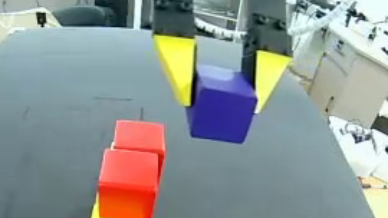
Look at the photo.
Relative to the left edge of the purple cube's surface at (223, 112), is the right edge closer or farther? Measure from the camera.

farther

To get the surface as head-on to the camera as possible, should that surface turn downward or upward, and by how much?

turn it up by 25°

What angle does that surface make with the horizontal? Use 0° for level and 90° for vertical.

83°

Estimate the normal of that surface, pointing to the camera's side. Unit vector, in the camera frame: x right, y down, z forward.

[0.10, 0.41, -0.91]

